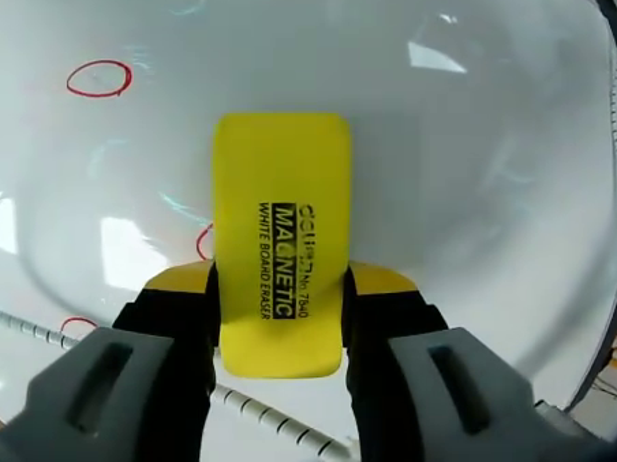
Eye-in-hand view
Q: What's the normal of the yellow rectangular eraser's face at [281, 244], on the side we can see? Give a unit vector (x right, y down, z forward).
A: (0.08, 0.22, -0.97)
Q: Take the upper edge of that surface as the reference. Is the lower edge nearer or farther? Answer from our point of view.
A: Farther.
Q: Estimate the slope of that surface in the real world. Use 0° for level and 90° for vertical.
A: 2 degrees.
